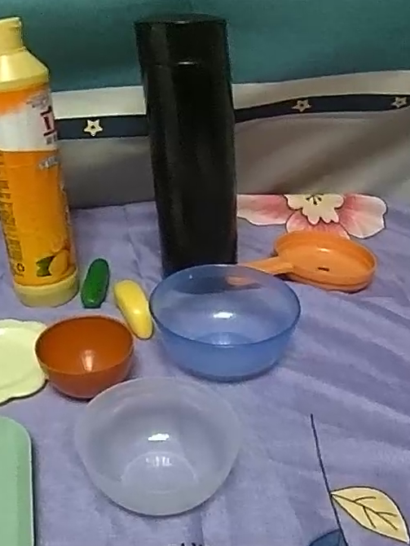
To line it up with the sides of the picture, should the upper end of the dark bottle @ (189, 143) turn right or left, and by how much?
turn it right by 6 degrees

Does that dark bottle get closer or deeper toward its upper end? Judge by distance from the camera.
closer

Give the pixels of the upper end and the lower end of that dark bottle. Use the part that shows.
(174, 15) and (199, 274)

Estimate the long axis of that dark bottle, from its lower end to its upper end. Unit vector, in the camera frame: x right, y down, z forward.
(-0.03, -0.89, -0.46)

